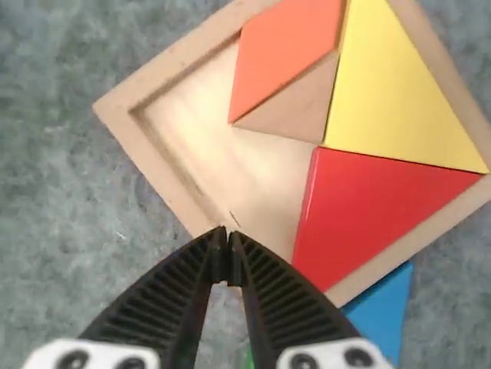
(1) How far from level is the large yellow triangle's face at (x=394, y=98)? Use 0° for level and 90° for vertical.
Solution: 1 degree
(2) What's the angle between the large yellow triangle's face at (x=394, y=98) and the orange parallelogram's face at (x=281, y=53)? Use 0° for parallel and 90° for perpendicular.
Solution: 4 degrees
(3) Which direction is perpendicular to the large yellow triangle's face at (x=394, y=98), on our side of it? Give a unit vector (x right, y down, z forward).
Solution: (0.07, 0.09, -0.99)
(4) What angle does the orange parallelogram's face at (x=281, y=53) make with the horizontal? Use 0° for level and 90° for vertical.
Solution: 3 degrees
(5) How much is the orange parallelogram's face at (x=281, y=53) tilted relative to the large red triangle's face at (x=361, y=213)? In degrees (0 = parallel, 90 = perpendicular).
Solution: 4 degrees
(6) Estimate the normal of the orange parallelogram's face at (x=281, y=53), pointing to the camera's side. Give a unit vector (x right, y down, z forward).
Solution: (0.00, 0.08, -1.00)
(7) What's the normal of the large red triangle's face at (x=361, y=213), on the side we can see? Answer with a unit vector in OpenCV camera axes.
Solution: (0.06, 0.11, -0.99)
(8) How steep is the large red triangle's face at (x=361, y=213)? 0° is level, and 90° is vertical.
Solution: 1 degree
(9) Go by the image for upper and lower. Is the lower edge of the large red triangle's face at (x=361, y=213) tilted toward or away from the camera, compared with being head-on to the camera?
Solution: away from the camera
